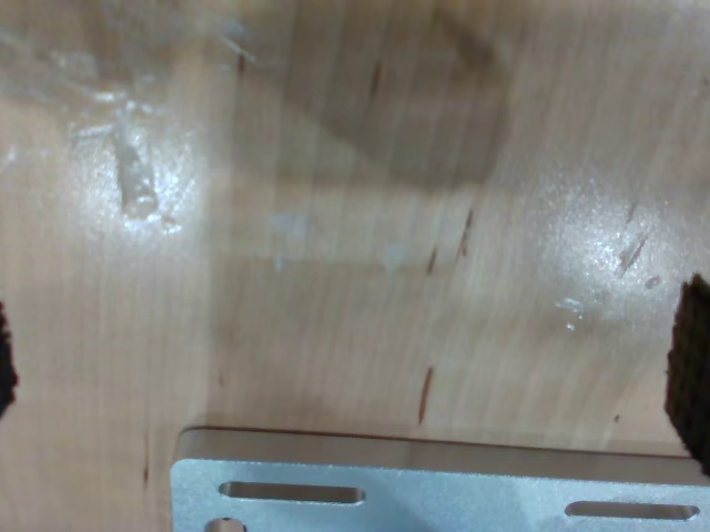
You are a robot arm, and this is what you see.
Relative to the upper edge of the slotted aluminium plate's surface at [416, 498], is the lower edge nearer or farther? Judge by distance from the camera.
farther

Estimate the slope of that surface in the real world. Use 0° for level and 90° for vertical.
1 degree

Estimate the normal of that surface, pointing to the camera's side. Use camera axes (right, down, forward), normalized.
x=0.03, y=0.56, z=-0.83

